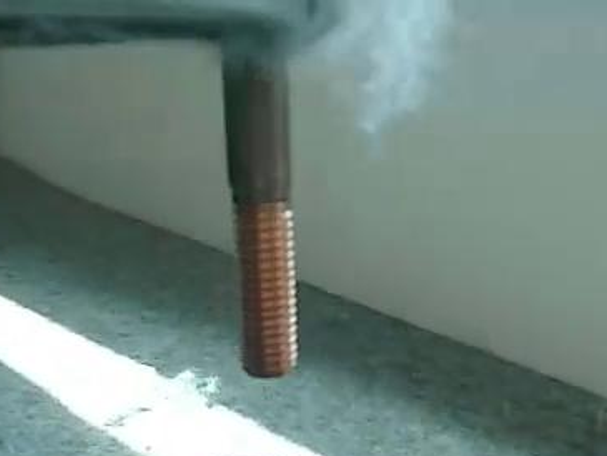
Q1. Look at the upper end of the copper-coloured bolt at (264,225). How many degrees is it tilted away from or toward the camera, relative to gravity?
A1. 15 degrees away

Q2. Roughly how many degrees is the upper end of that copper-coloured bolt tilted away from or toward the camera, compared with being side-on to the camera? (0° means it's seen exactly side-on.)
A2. 4 degrees toward

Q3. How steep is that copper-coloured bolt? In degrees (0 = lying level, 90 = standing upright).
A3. 72 degrees

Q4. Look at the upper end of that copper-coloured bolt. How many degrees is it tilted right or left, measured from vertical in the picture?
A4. 4 degrees left

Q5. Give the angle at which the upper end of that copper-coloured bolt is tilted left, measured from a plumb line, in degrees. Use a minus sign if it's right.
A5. 10

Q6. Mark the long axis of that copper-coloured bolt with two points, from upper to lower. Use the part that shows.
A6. (253,59) and (274,375)

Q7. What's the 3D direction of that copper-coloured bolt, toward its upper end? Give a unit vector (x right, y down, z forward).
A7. (-0.05, -1.00, -0.07)

